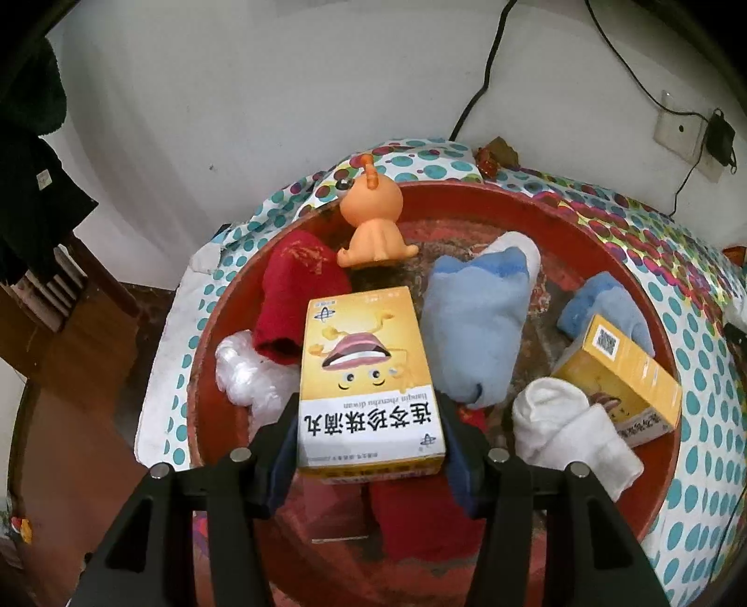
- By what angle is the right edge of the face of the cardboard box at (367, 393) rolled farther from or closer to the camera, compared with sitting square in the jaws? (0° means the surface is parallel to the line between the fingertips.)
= 7° closer.
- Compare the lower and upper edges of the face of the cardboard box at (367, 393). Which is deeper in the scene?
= Upper.
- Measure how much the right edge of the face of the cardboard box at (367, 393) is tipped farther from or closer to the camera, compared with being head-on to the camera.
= 7° closer.
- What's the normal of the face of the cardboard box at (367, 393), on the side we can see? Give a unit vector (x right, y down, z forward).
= (-0.09, -0.67, -0.74)
